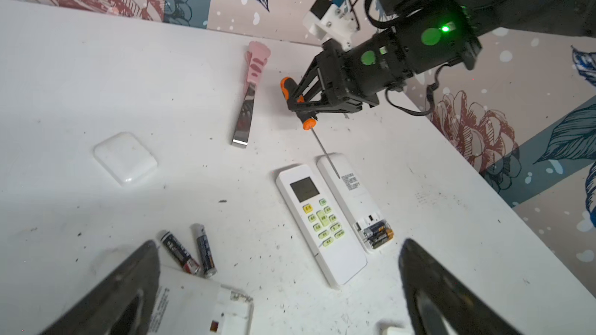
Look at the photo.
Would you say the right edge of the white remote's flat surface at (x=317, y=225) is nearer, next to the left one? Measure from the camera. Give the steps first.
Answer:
Normal (right, down, forward): (0.45, -0.57, -0.69)
Result: No.
